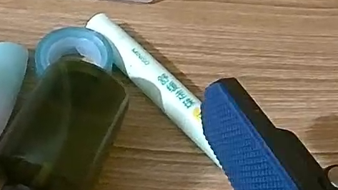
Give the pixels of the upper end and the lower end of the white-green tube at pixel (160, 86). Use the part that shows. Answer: (96, 12) and (222, 160)
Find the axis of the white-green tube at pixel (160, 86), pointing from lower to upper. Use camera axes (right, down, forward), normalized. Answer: x=-0.62, y=-0.72, z=0.31
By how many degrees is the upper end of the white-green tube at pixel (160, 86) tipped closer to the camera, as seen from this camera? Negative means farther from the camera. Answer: -21
